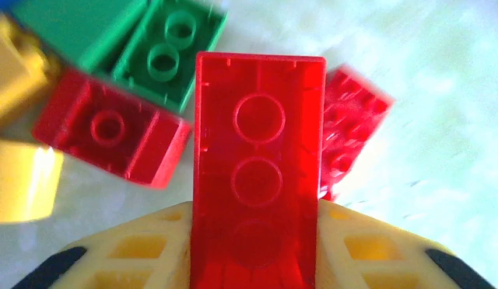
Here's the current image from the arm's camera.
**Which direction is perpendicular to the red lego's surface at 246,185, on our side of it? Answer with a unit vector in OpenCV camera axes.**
(0.01, 0.15, -0.99)

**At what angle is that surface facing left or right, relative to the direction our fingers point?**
2° right

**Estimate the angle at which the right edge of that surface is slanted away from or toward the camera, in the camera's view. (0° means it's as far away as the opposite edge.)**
0°

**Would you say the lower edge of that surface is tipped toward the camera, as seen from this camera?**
no

